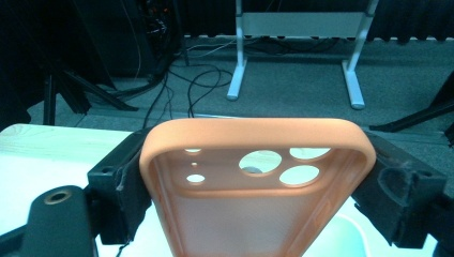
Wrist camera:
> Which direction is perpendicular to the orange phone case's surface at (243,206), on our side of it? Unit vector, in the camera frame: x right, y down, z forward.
x=0.01, y=0.64, z=-0.77
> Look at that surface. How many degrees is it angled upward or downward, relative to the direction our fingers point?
22 degrees down.
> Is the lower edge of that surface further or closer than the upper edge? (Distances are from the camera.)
Further.
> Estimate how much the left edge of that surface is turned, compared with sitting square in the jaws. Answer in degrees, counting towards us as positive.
0
